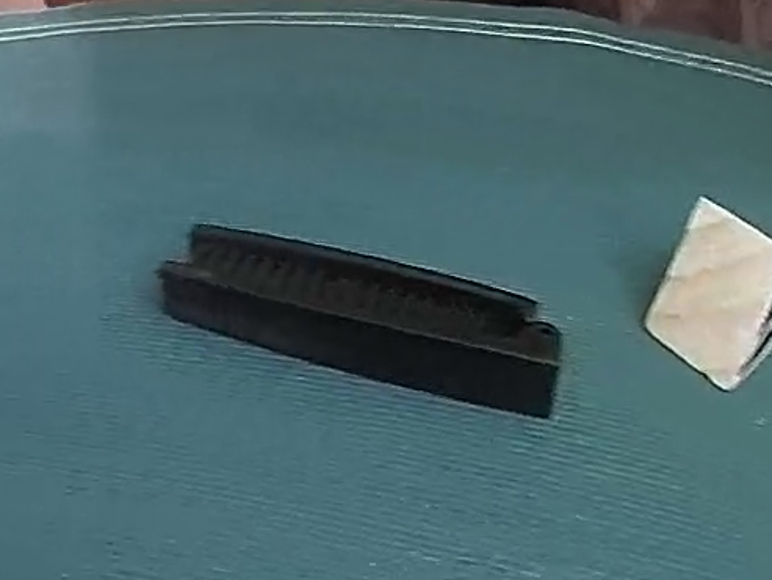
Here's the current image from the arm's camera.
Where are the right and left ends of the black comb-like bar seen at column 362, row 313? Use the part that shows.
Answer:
column 559, row 379 and column 158, row 263
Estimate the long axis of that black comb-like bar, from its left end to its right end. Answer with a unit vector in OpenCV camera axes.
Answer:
x=0.95, y=0.21, z=-0.24
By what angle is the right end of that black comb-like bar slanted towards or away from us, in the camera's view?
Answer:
towards by 16 degrees
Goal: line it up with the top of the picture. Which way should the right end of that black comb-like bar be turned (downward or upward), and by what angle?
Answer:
turn it up by 16 degrees
